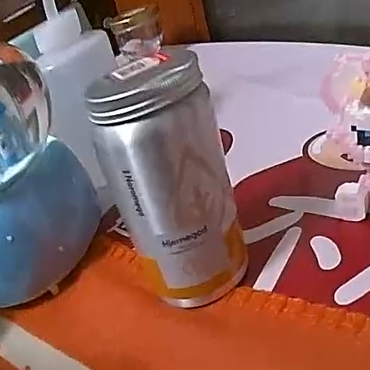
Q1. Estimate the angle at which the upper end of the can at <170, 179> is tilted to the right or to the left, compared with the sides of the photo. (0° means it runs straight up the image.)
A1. To the left by 17°

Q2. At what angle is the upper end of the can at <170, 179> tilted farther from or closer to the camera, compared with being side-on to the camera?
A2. Closer to the camera by 26°

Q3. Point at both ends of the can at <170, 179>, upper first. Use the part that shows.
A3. <137, 57> and <213, 300>

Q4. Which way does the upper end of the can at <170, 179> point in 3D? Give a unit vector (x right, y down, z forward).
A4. x=-0.29, y=-0.86, z=-0.43

